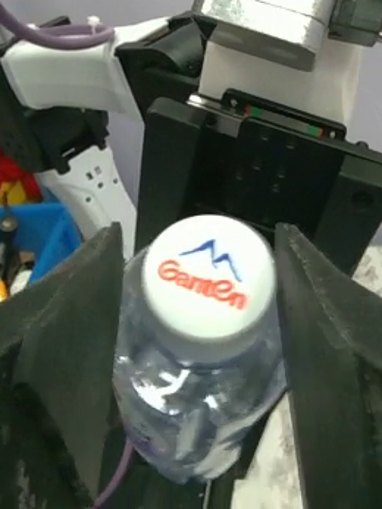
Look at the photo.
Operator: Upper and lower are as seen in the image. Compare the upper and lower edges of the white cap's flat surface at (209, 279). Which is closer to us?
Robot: lower
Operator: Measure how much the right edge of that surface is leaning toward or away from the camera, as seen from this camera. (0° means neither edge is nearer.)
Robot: toward by 1 degree
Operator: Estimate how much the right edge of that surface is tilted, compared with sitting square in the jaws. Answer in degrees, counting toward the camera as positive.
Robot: -1
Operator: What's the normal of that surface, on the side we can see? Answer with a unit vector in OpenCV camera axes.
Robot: (-0.04, -0.40, -0.92)
